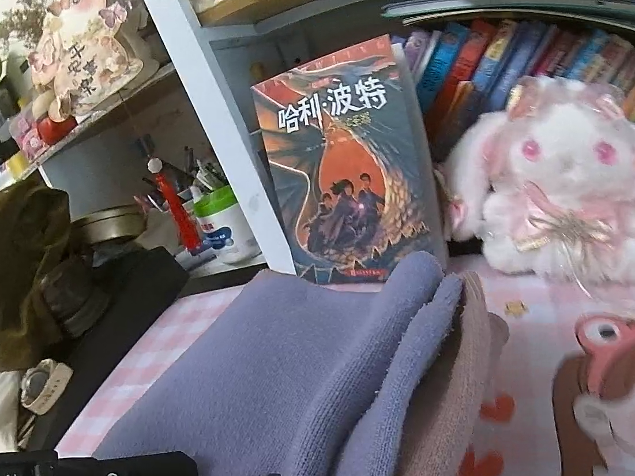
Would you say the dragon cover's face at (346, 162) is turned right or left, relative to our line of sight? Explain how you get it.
Normal (right, down, forward): (-0.58, 0.23, -0.78)
Result: left
